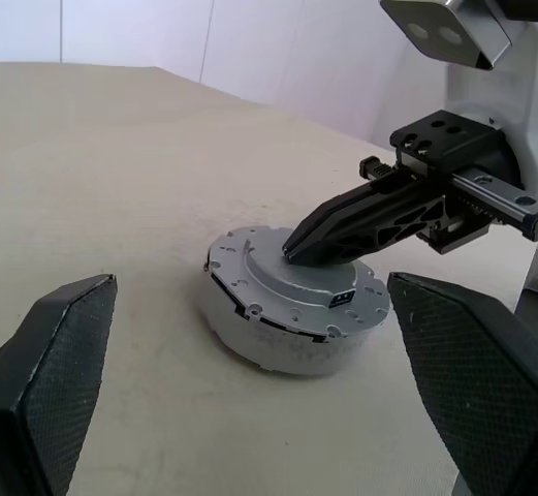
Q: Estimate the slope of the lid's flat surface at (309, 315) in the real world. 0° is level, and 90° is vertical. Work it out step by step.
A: Normal (right, down, forward): x=0.13, y=-0.82, z=-0.56
Up: x=0.26, y=-0.84, z=-0.49
Result: 8°
